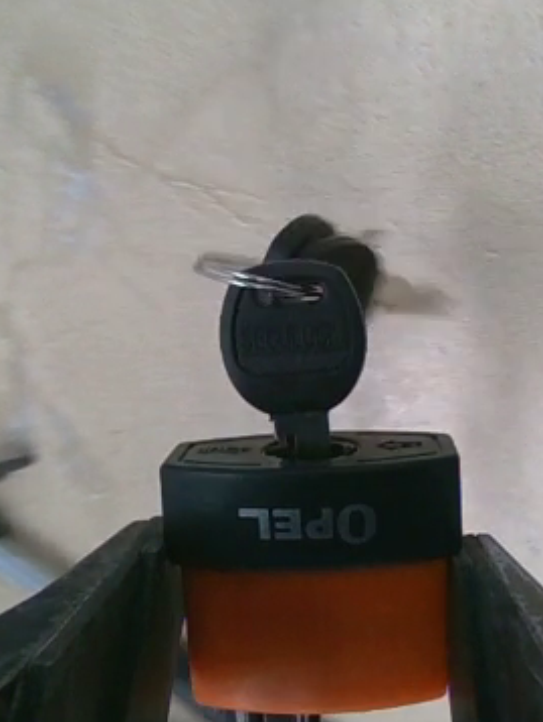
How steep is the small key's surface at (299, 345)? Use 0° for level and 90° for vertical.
22 degrees.
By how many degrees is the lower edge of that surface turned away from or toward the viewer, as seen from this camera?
Away by 2 degrees.
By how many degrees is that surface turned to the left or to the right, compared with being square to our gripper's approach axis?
Right by 1 degree.
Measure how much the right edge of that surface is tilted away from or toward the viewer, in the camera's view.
Toward by 3 degrees.
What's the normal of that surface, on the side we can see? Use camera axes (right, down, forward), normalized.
(-0.09, 0.05, -0.99)
